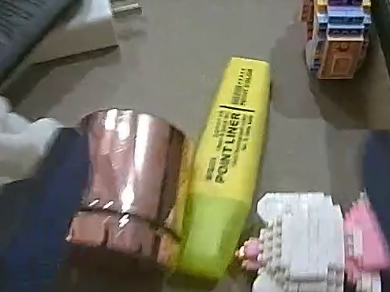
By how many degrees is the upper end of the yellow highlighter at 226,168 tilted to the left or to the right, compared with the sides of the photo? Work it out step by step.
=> Ends: upper 250,58; lower 201,277
Result: 13 degrees right.
